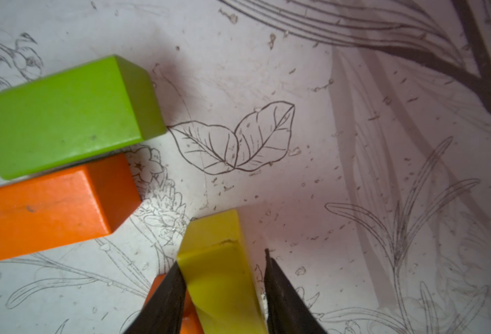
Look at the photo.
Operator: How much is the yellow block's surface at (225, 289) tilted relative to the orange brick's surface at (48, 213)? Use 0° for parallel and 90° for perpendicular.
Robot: 1 degree
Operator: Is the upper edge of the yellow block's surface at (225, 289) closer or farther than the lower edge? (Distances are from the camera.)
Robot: closer
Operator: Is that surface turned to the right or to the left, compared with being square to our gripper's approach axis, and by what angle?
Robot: 0 degrees
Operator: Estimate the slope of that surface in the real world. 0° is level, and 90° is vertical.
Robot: 1 degree
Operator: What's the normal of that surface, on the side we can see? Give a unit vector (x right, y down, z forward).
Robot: (0.09, 0.24, -0.97)
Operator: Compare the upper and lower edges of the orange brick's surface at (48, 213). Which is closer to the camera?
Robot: upper
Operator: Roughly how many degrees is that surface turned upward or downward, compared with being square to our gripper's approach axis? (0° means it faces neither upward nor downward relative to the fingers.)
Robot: 13 degrees up
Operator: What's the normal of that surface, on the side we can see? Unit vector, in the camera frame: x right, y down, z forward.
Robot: (0.10, 0.24, -0.96)
